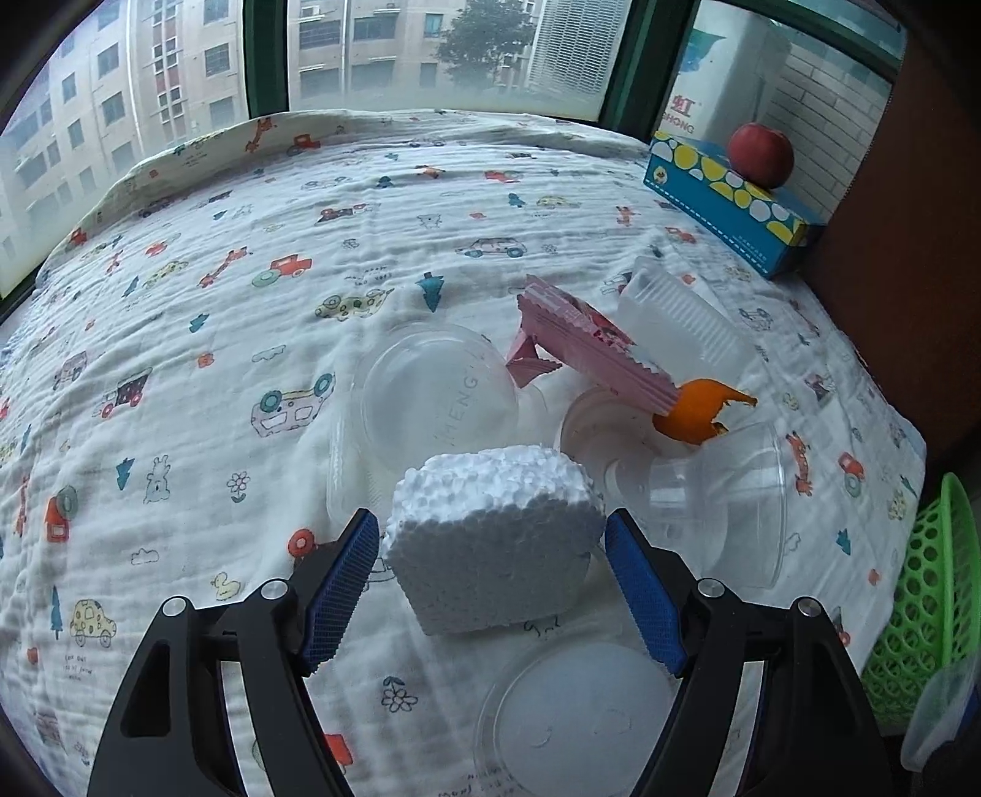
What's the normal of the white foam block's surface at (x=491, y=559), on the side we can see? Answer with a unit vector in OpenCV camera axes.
(0.21, 0.44, -0.87)
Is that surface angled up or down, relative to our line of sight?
Down
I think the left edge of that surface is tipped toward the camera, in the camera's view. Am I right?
Yep
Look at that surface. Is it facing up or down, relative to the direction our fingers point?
Down
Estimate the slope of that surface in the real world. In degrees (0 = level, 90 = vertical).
61 deg
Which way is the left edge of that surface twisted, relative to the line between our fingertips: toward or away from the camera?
Toward the camera
